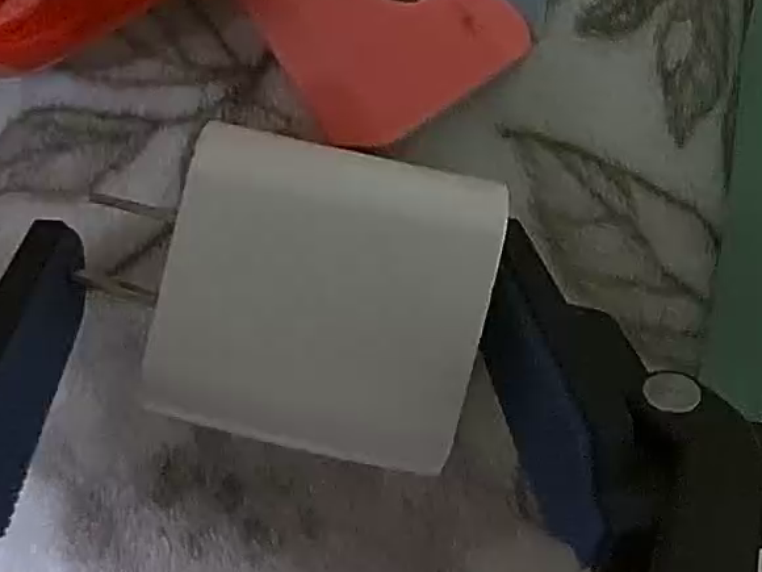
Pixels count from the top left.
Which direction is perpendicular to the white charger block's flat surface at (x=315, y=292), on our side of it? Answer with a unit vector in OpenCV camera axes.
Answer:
(0.00, 0.09, -1.00)
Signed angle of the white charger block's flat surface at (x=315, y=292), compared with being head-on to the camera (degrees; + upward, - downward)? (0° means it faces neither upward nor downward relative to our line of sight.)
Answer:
-6
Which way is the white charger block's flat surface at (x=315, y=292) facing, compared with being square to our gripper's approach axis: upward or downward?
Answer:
upward
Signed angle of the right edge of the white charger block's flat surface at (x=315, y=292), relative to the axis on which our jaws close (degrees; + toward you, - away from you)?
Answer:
8
